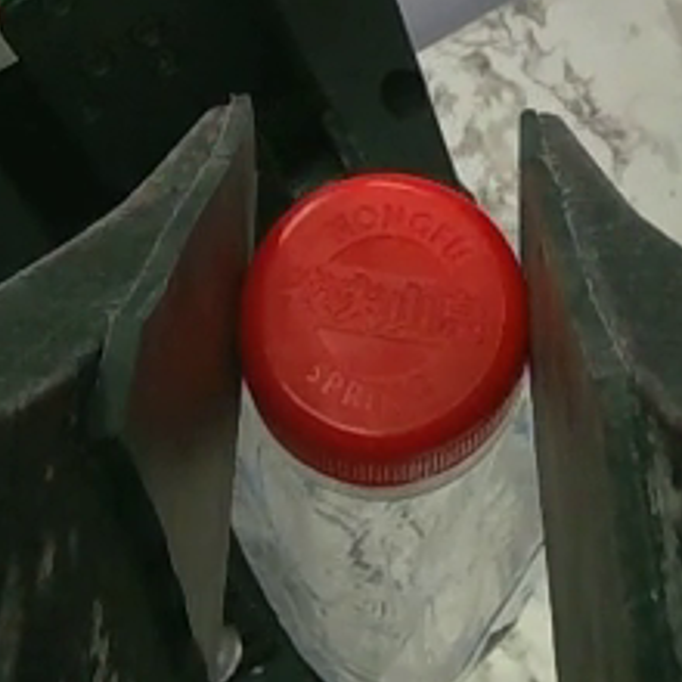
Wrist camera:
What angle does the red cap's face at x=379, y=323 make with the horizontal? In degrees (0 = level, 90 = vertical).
26°.

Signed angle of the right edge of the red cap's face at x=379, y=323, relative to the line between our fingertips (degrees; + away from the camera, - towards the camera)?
-1

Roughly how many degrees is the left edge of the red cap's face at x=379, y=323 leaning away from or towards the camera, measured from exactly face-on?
Away from the camera by 5°.

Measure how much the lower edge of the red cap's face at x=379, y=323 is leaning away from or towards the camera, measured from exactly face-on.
Towards the camera by 16°.

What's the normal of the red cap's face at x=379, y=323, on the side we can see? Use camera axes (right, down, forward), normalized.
(-0.11, -0.26, -0.96)

